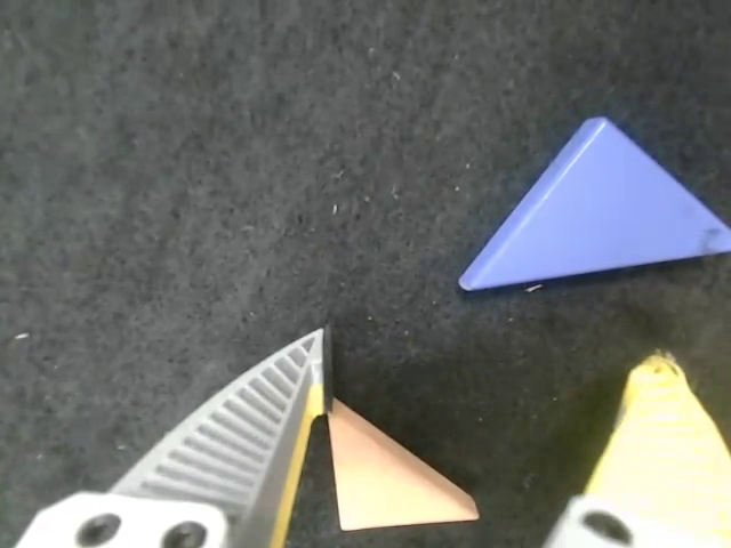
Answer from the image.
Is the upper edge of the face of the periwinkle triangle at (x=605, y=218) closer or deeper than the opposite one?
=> Closer.
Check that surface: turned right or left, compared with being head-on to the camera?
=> Right.
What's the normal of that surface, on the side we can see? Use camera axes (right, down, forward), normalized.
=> x=0.10, y=0.22, z=-0.97
